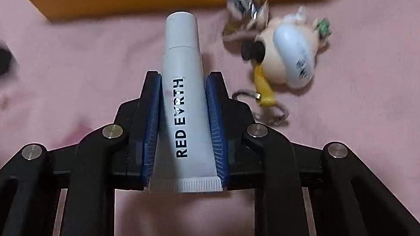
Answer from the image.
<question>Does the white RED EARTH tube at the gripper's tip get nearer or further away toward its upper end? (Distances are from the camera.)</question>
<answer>further away</answer>
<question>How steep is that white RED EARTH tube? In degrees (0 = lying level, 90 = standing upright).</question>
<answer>12°</answer>
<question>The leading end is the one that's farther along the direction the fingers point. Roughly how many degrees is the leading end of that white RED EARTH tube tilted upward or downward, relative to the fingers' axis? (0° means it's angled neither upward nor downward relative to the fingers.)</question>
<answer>22° up</answer>
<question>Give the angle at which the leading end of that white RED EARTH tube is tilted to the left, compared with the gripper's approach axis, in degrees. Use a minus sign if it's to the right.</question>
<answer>1</answer>
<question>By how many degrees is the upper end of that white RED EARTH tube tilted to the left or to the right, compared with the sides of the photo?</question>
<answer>2° left</answer>
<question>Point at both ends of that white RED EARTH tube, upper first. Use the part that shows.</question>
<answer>(x=179, y=11) and (x=185, y=193)</answer>
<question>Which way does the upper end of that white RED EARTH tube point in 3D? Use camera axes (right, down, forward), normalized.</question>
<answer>x=-0.09, y=-0.86, z=0.50</answer>
